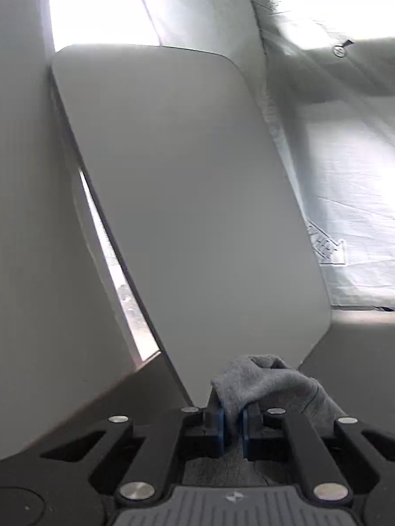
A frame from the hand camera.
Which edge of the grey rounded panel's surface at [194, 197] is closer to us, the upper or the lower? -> Lower
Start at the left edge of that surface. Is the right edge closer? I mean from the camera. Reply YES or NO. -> NO
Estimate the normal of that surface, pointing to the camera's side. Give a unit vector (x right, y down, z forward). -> (0.60, -0.20, -0.78)
